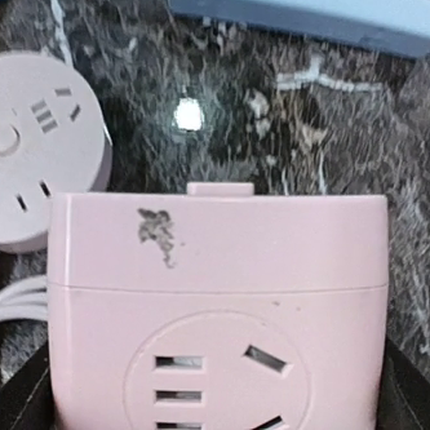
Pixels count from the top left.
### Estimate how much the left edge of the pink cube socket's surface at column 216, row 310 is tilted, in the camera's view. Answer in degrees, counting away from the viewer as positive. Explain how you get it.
Normal (right, down, forward): x=0.08, y=0.02, z=-1.00
Result: -5

